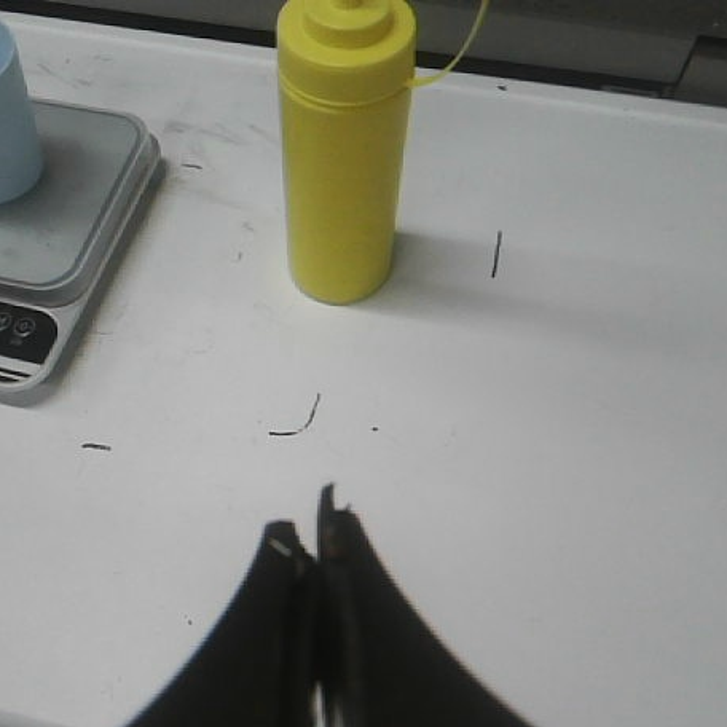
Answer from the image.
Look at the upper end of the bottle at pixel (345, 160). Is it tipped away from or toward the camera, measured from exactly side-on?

Toward.

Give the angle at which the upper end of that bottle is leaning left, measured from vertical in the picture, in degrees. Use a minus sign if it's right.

-2

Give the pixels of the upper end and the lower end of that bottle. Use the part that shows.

(349, 0) and (340, 303)

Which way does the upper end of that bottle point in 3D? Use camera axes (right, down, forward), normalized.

x=0.04, y=-0.54, z=-0.84

